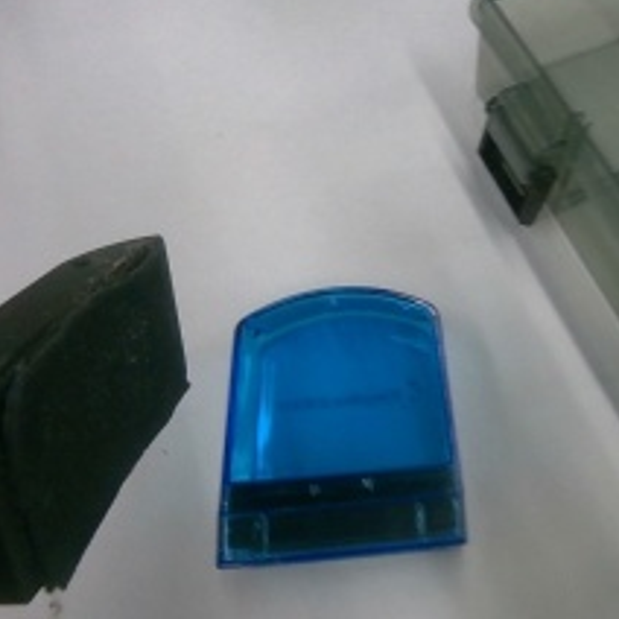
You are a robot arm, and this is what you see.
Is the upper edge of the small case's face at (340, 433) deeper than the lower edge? Yep
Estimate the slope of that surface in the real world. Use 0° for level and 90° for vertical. 1°
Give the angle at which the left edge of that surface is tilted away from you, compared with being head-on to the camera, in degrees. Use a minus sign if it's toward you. 8
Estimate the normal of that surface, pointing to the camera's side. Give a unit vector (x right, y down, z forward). [-0.17, -0.37, -0.91]
